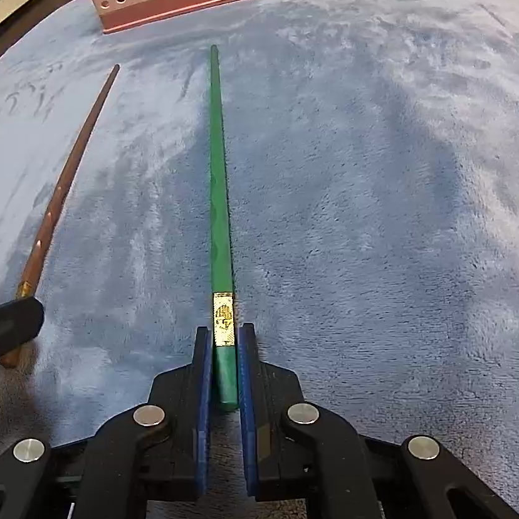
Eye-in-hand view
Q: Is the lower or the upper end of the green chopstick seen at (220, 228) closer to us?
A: Lower
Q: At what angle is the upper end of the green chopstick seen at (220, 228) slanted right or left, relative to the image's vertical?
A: Left by 2 deg
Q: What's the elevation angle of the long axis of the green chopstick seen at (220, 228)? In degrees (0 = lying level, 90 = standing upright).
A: 1 deg
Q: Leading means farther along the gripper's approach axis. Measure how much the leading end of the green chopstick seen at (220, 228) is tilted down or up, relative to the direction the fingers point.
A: Up by 37 deg
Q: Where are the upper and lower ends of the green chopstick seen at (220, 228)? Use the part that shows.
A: (213, 45) and (227, 411)
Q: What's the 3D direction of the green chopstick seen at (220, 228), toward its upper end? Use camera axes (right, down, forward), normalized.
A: [-0.09, -0.81, 0.58]
